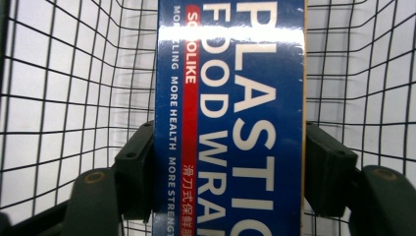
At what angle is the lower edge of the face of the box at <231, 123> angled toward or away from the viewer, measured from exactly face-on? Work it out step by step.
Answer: Normal (right, down, forward): (-0.09, 0.03, -1.00)
Result: 3 degrees away
